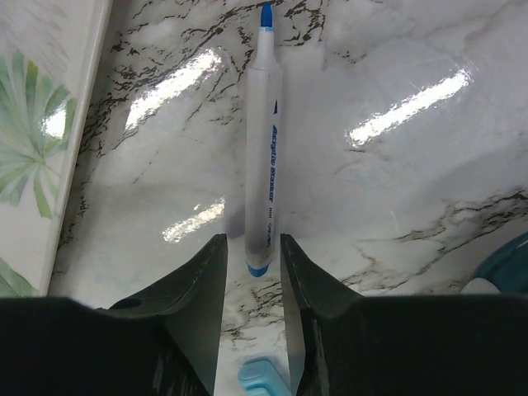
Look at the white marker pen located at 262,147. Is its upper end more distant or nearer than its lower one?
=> nearer
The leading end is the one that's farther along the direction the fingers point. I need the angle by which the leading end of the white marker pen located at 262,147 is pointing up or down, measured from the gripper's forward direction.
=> 64 degrees up
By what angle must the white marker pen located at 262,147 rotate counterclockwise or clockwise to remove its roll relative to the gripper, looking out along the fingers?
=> turn it 3 degrees counterclockwise
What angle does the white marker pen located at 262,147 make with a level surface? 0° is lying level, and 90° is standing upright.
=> 3 degrees
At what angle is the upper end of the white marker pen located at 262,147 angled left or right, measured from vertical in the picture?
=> 2 degrees right
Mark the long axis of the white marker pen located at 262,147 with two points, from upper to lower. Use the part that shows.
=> 266,2 and 257,276
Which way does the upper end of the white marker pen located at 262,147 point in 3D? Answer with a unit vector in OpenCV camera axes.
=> (0.03, -0.91, -0.41)
